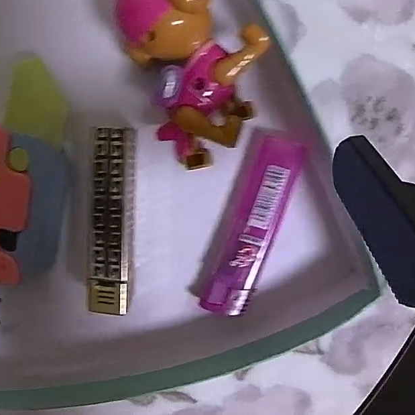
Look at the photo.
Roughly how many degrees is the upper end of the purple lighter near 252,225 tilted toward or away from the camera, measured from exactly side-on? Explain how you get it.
Ends: upper 281,132; lower 216,315
Axis, lower to upper (right, down, forward): x=0.31, y=-0.94, z=-0.12
Result: 8 degrees toward the camera

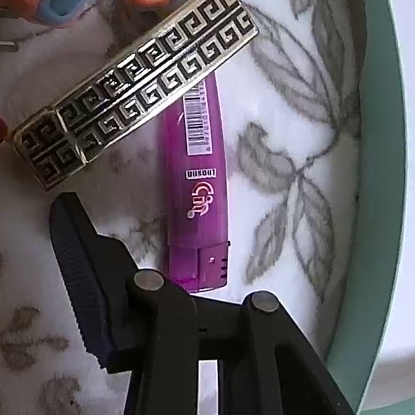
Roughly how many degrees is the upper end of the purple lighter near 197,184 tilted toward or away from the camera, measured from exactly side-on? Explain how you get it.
Ends: upper 189,76; lower 194,292
Axis, lower to upper (right, down, forward): x=-0.04, y=-1.00, z=-0.01
Result: 3 degrees away from the camera

